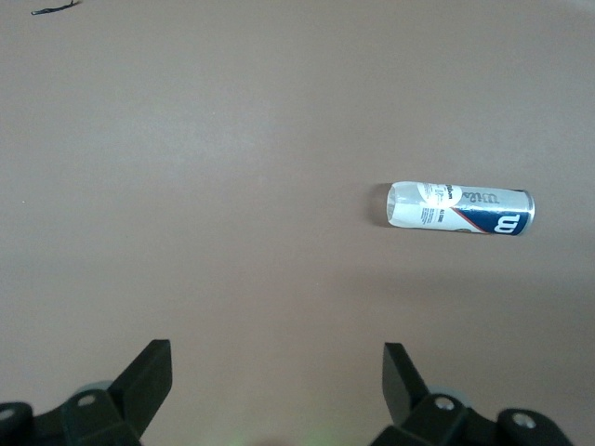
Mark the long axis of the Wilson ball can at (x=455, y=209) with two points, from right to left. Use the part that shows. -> (x=533, y=217) and (x=387, y=202)
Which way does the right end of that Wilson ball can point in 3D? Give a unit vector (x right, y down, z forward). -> (0.99, 0.10, -0.03)
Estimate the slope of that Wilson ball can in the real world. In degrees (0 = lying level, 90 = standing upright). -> 0 degrees
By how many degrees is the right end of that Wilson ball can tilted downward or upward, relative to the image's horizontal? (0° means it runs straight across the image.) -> 6 degrees downward
